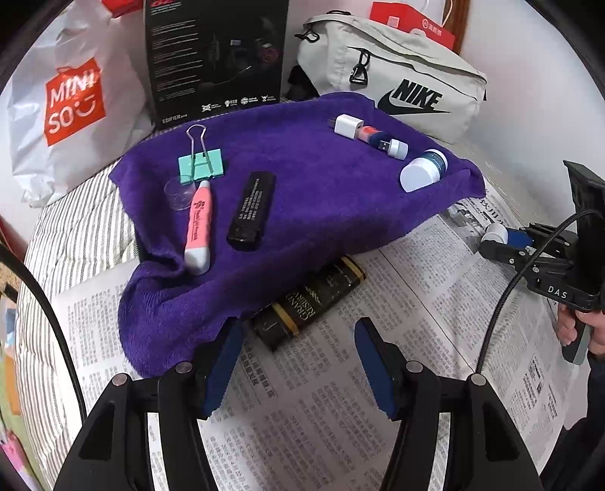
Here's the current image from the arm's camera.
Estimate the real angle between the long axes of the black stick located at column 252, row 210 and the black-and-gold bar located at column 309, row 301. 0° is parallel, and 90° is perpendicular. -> 45°
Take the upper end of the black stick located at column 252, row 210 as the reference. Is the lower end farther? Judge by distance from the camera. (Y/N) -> N
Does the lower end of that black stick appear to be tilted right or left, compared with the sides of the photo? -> Left
